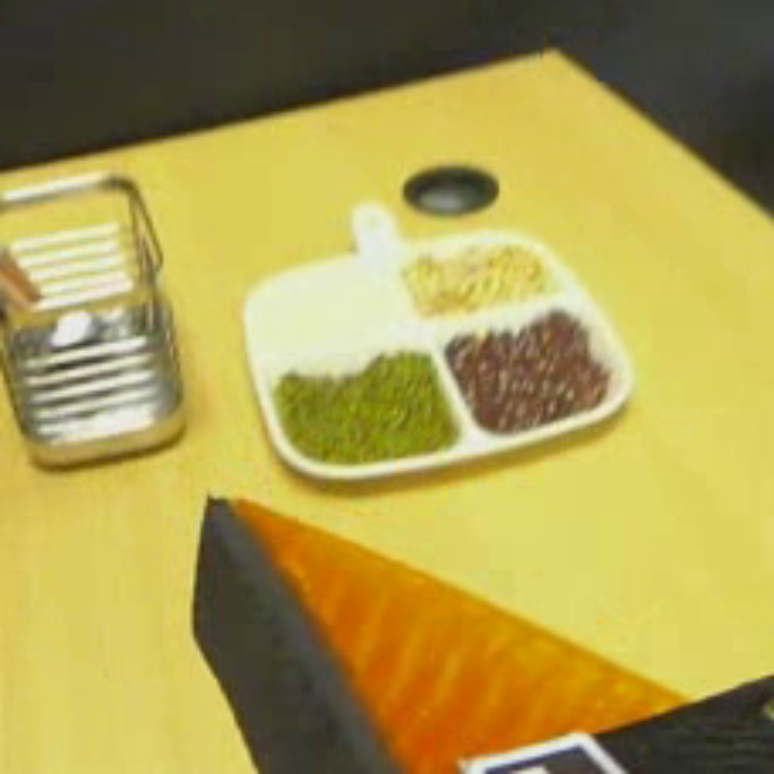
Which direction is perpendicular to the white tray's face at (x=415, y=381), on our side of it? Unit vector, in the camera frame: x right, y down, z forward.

x=-0.05, y=-0.72, z=-0.69

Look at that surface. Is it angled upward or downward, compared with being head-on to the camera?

up

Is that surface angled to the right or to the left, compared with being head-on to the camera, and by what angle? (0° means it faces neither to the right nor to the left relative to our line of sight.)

left by 3°

